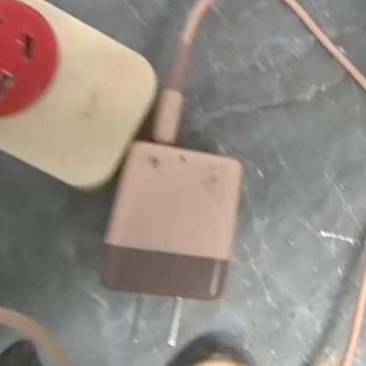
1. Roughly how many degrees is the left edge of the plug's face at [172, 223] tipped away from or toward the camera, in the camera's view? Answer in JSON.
{"direction": "toward", "degrees": 5}
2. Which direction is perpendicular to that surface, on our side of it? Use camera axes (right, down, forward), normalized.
x=0.10, y=-0.02, z=-0.99
